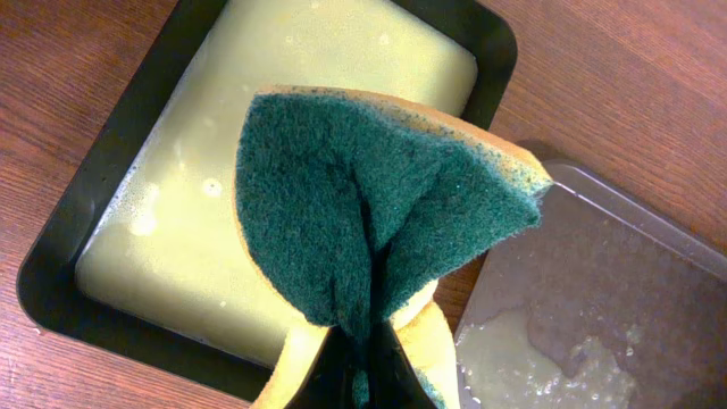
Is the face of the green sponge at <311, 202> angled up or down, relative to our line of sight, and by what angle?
2 deg up
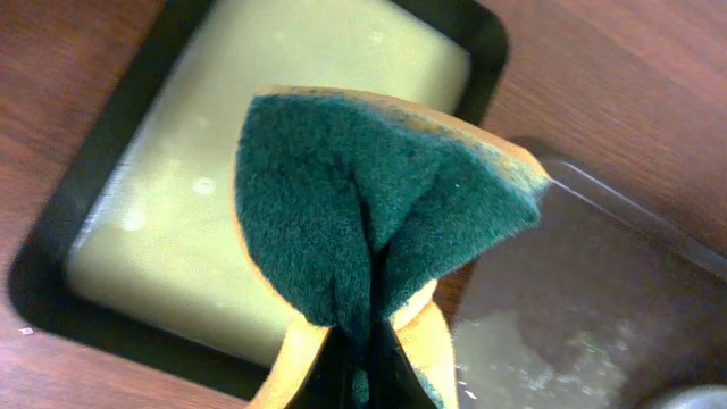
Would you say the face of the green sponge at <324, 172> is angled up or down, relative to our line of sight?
up
